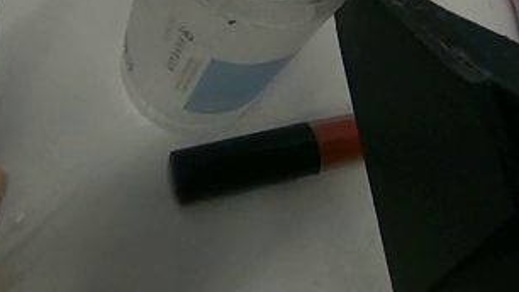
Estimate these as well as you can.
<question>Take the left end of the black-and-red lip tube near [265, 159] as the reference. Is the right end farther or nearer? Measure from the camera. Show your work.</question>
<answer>Ends: right [360, 139]; left [170, 179]
Axis, left to right (right, down, forward): x=0.94, y=-0.19, z=0.30
Result: farther</answer>
